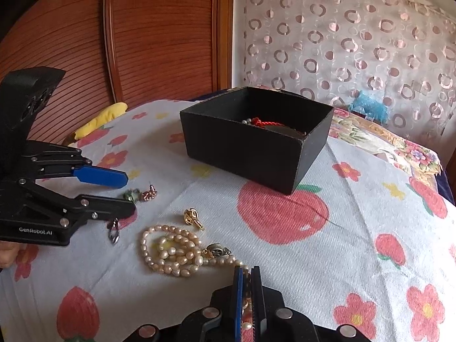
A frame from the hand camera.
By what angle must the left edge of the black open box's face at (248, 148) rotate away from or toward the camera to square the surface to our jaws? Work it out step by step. Normal (right, down, forward): (-0.58, 0.51, -0.64)
Line between the fingertips: (1.00, -0.01, -0.09)
Result: Turn it toward the camera by 32°.
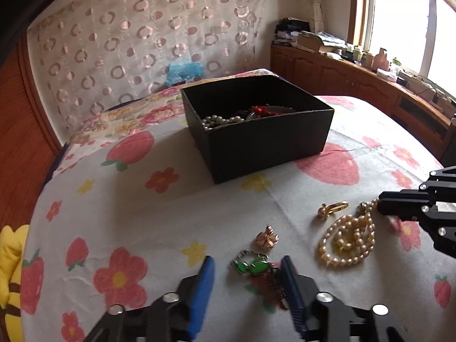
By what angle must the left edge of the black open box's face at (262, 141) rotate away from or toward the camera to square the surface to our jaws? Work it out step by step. Normal (right, down, forward): (0.35, 0.62, -0.70)
Line between the fingertips: (1.00, 0.00, -0.09)
Result: Turn it away from the camera by 24°.
